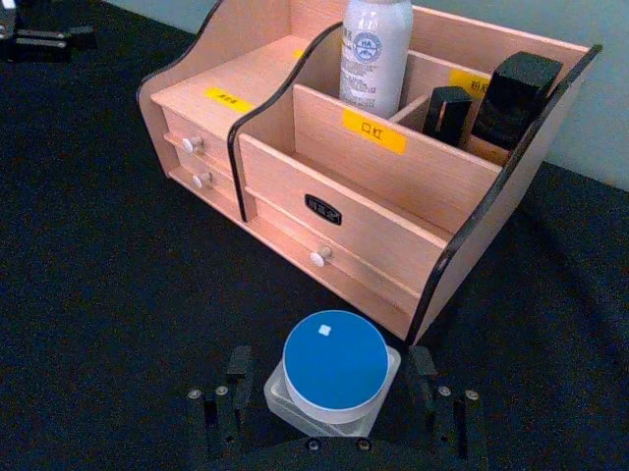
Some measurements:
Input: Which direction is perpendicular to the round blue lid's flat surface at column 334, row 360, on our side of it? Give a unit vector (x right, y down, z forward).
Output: x=-0.04, y=-0.65, z=-0.76
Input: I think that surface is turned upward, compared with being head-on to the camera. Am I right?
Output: Yep
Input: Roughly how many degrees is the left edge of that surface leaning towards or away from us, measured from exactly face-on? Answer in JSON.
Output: {"direction": "none", "degrees": 0}
